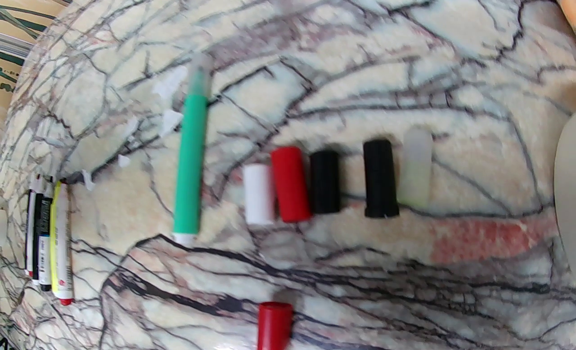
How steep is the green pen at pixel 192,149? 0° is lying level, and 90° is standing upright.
0 degrees
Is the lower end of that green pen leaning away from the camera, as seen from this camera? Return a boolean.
false
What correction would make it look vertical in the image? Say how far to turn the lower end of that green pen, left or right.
turn it 5 degrees right
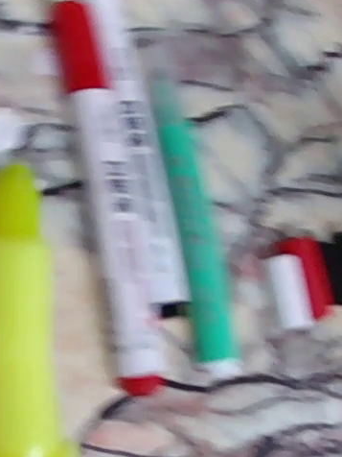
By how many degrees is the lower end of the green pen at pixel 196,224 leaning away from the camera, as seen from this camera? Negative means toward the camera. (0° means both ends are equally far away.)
-10
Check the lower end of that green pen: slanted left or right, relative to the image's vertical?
right
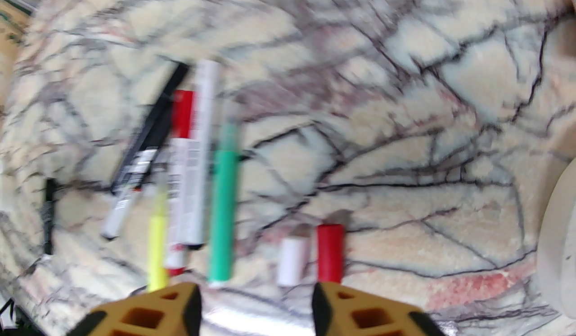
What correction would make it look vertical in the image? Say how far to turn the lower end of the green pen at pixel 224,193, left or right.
turn it 4 degrees right
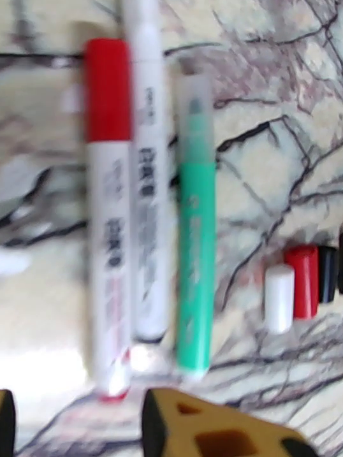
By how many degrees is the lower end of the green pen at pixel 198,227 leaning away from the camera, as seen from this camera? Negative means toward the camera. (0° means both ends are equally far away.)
11
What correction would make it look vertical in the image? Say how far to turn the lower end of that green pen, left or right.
turn it 1 degree right
